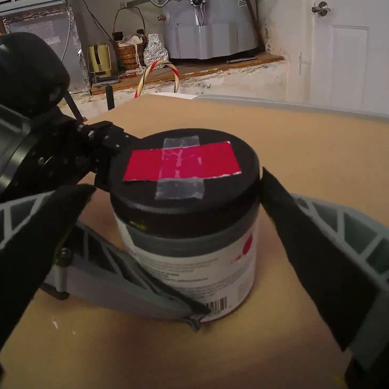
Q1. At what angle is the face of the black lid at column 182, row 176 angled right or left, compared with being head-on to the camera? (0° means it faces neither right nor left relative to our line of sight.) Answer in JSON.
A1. {"direction": "left", "degrees": 7}

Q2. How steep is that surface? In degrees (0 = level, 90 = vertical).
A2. 4 degrees

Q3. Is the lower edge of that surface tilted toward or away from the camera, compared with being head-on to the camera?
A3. toward

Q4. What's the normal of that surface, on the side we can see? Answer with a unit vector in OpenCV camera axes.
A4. [-0.05, -0.72, -0.69]

